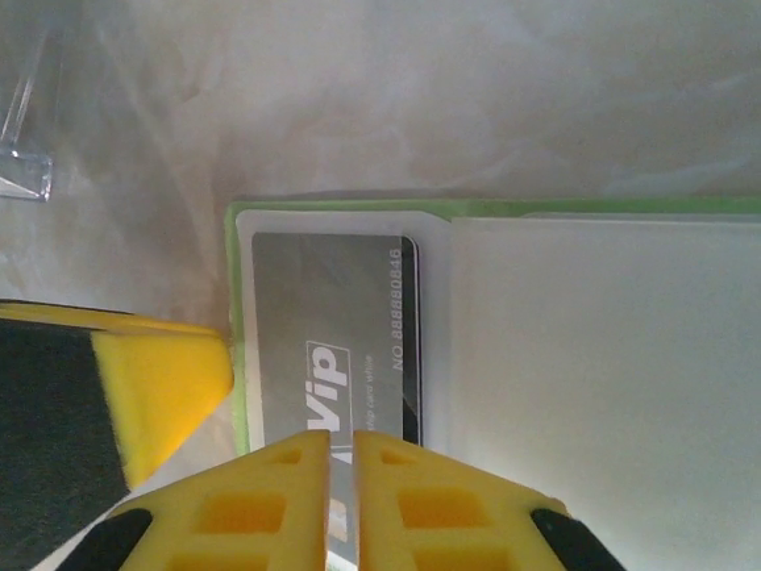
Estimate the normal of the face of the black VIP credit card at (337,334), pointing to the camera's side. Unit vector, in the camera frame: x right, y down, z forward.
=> x=-0.64, y=0.09, z=-0.77
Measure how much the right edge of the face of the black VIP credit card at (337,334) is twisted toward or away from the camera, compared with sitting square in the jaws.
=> Toward by 44 degrees.
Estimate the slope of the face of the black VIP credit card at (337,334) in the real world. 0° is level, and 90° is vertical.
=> 6 degrees.
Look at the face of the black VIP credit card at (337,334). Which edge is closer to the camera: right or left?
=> Right.
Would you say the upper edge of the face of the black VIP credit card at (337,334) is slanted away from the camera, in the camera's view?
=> No.
